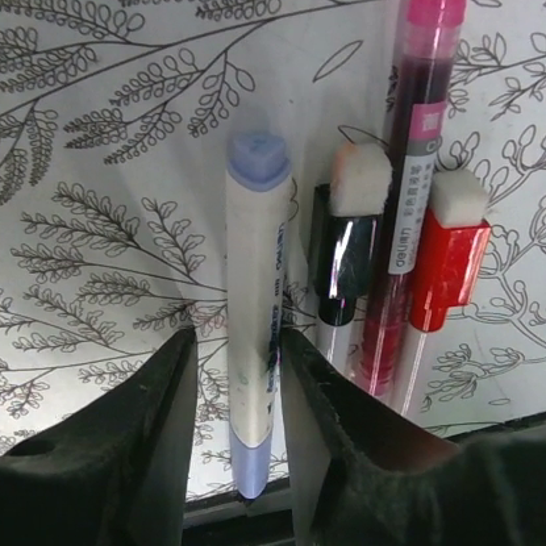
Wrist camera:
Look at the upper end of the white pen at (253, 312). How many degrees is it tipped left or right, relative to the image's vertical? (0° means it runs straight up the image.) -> 1 degree right
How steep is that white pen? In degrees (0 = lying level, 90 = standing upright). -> 2 degrees
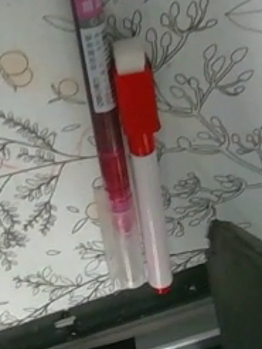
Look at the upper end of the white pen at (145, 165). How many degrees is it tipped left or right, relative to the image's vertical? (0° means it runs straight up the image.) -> 7 degrees left
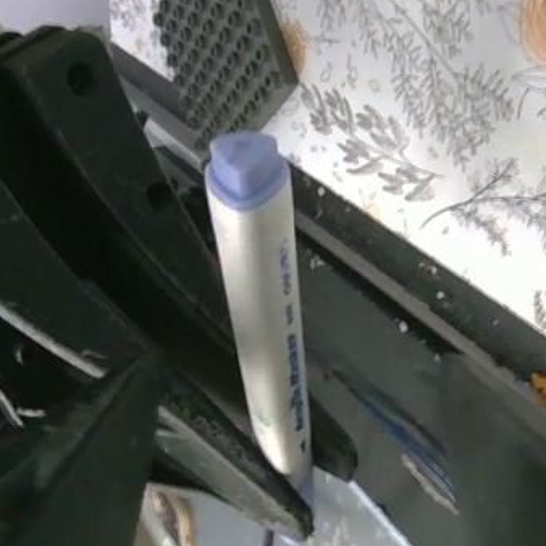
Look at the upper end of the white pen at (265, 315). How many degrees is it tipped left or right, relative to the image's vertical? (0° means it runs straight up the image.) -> 7 degrees left
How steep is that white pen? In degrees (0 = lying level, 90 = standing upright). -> 13 degrees
